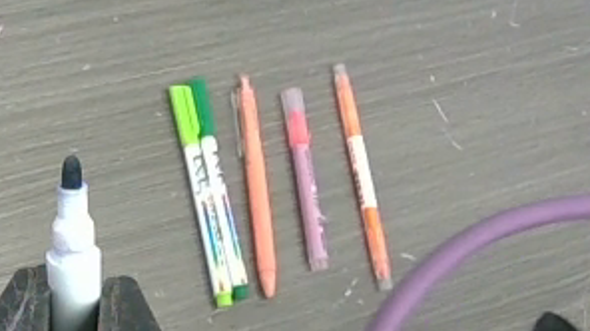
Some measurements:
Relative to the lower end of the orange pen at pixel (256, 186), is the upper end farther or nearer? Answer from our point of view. farther
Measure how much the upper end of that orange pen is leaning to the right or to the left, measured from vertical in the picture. to the left by 8°
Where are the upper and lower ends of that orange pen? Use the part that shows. (241, 76) and (271, 296)
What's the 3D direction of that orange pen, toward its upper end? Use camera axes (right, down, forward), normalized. x=-0.14, y=-0.93, z=0.34
